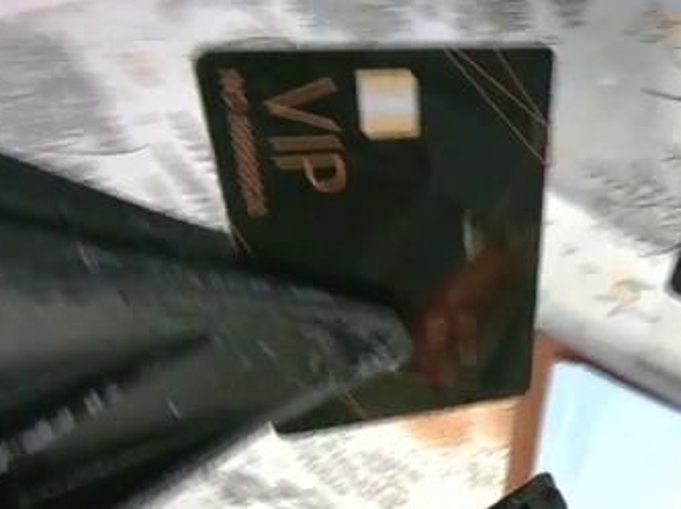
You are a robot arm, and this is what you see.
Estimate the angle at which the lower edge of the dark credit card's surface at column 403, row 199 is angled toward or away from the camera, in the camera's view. Away by 32 degrees.
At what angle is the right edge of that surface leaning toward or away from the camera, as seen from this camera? Away by 5 degrees.
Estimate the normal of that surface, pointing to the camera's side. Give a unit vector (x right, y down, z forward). x=0.02, y=0.58, z=-0.82
